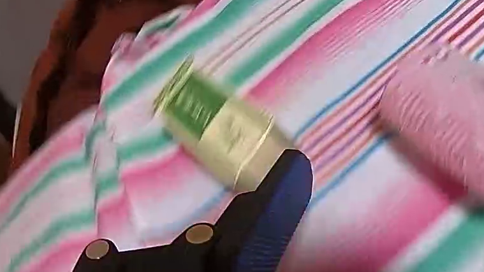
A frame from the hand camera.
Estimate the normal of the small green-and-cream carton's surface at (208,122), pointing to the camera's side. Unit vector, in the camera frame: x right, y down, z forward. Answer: [-0.50, -0.40, -0.76]
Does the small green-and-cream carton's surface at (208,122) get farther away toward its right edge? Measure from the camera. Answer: no
